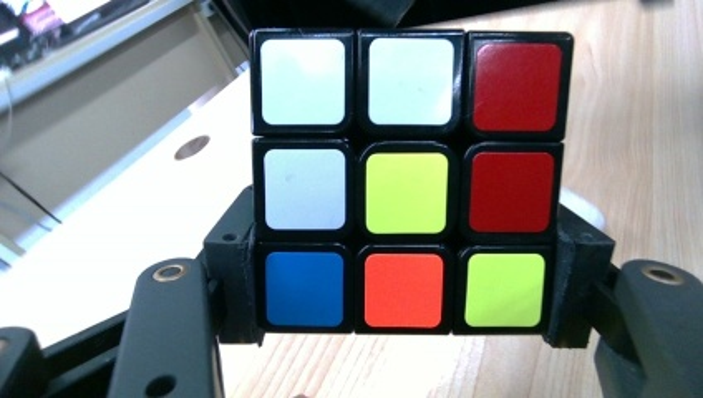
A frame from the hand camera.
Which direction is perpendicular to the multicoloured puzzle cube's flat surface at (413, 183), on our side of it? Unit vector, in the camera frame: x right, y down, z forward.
x=-0.05, y=0.16, z=-0.99
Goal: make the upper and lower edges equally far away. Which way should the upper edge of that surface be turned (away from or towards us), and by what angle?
Turn it away from us by 7°
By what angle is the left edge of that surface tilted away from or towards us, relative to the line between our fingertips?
Away by 3°
